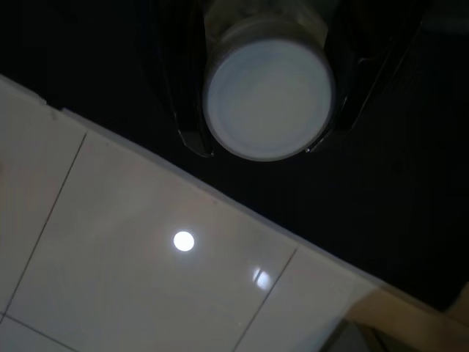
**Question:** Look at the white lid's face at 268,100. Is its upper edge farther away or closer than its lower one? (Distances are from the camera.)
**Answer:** closer

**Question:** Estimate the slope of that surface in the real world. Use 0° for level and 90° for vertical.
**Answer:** 26°

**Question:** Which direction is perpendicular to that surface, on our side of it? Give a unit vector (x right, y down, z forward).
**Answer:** [-0.01, 0.59, -0.81]

